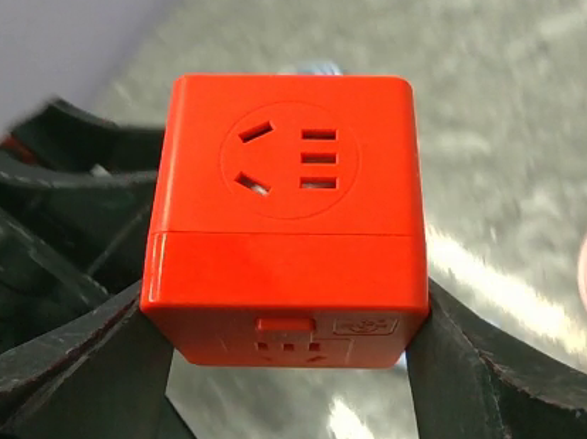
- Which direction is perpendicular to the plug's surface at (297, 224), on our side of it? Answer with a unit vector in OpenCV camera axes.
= (-0.01, -0.41, -0.91)
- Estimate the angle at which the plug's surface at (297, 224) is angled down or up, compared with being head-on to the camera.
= 24 degrees up
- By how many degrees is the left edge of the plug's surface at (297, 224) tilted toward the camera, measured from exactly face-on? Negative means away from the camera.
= 0
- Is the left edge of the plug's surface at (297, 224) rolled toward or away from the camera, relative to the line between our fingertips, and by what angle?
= 1 degree toward
